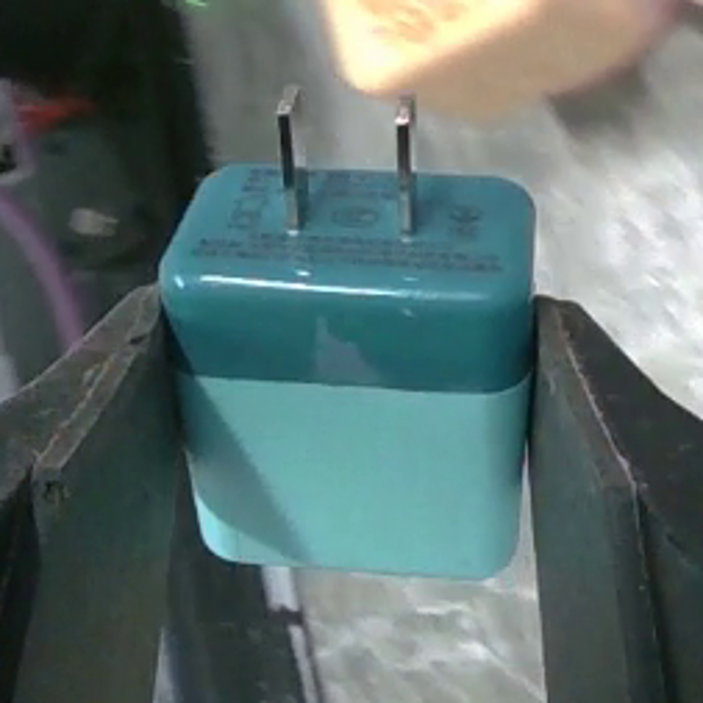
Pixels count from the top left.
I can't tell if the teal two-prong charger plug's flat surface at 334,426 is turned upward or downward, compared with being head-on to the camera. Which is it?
down
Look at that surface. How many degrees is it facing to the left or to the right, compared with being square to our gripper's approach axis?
7 deg left
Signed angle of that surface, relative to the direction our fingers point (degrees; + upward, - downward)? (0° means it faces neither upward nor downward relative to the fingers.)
18
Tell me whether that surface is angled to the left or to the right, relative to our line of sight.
left
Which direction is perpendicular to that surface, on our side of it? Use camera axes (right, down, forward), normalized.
[-0.16, 0.65, -0.74]
